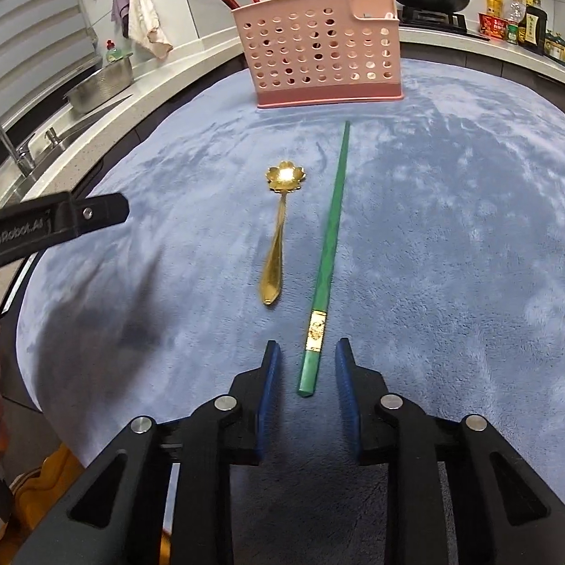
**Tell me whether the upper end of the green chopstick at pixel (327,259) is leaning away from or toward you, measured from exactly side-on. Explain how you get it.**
Ends: upper (348,121); lower (304,397)
Axis, lower to upper (right, down, forward): (0.21, -0.83, 0.51)
Result: away from me

